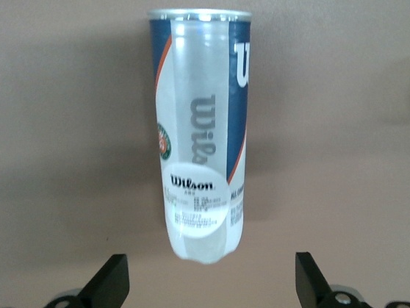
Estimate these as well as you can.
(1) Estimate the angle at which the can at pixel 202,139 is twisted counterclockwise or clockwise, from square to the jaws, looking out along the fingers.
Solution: Clockwise by 3 degrees.
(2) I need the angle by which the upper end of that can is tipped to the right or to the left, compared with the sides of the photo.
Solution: 0 degrees.
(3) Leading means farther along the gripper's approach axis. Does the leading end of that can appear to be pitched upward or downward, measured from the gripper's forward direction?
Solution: Downward.
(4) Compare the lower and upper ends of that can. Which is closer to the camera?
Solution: The upper end.
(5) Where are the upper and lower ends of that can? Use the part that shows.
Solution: 203,9 and 202,263
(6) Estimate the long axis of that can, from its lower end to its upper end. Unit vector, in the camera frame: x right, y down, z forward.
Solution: (0.00, -0.91, -0.41)
